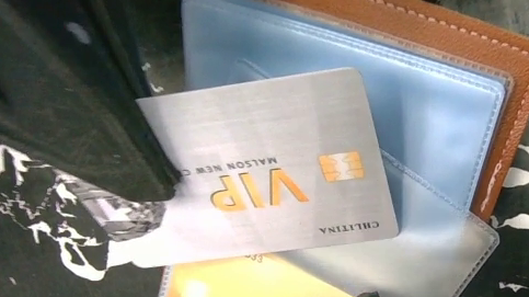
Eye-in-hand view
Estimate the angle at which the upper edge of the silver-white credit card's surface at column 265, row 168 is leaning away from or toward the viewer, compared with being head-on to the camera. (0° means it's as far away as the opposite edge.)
32 deg toward
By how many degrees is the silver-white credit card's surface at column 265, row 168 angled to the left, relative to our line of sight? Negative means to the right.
17
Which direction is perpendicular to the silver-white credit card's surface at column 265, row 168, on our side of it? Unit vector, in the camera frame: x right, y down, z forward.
[-0.25, 0.48, -0.84]
